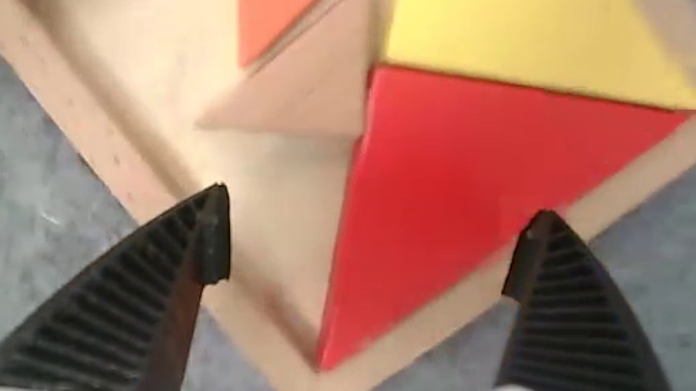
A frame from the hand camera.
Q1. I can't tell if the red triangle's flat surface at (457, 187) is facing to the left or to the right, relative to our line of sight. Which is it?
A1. Right

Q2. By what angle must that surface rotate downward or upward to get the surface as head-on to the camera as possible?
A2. Turn it 17 degrees up

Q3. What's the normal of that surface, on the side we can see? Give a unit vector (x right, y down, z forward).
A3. (0.17, 0.29, -0.94)

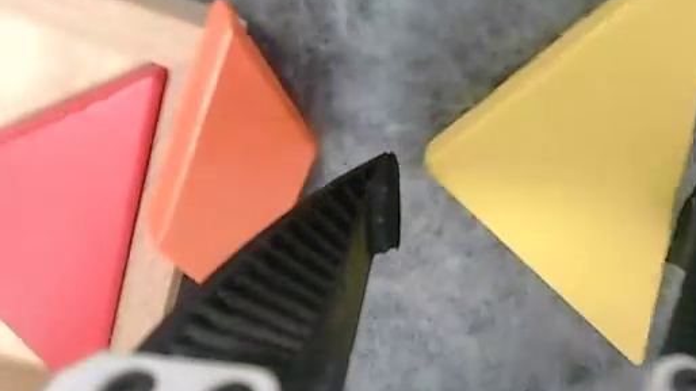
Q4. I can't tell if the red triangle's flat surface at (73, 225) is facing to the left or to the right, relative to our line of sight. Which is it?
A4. Left

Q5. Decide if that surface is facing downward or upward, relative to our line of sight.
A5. Down

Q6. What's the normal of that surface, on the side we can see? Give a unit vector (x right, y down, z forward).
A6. (-0.14, 0.59, -0.80)

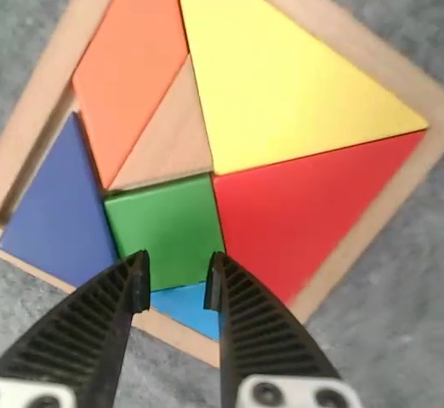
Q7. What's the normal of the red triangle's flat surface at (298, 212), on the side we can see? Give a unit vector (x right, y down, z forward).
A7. (0.16, 0.32, -0.94)

